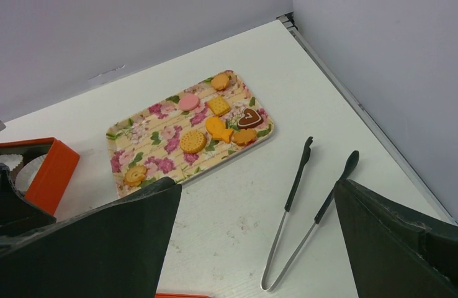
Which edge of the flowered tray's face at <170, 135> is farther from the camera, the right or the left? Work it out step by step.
Normal (right, down, forward): (-0.27, -0.55, -0.79)
Result: Left
